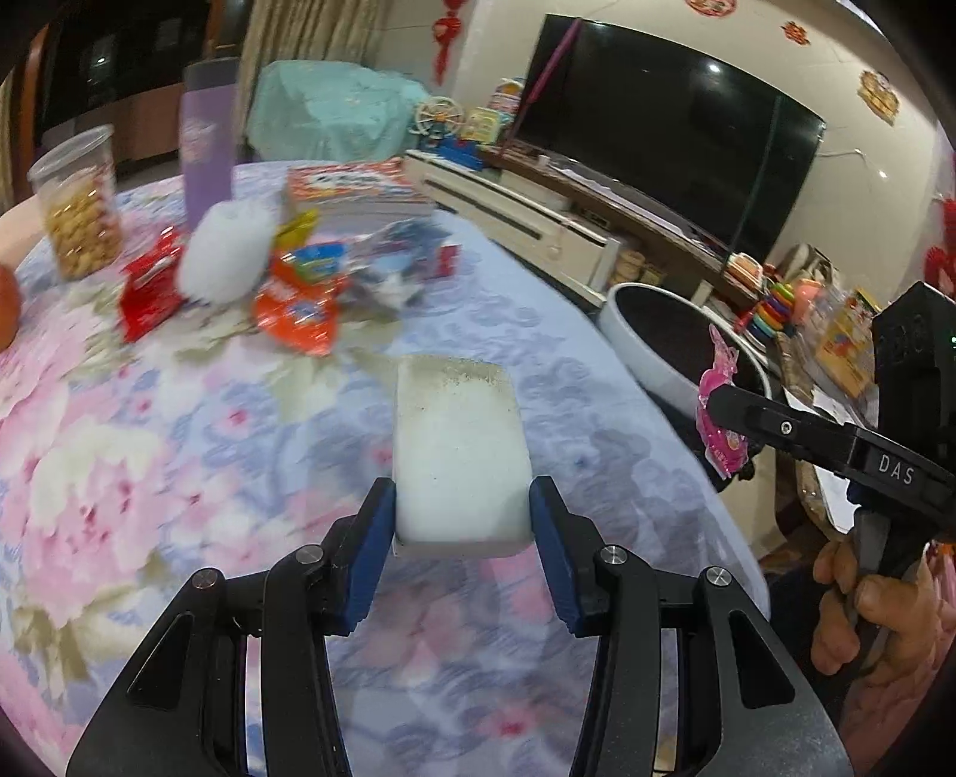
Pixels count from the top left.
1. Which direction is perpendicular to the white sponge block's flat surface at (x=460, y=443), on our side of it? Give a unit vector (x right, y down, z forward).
x=0.22, y=-0.64, z=-0.73
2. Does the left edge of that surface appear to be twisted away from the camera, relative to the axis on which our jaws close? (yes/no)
no
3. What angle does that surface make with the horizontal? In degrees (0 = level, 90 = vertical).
4°
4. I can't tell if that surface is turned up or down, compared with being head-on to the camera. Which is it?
up
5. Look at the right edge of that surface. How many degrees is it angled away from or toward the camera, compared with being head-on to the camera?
away from the camera by 13°
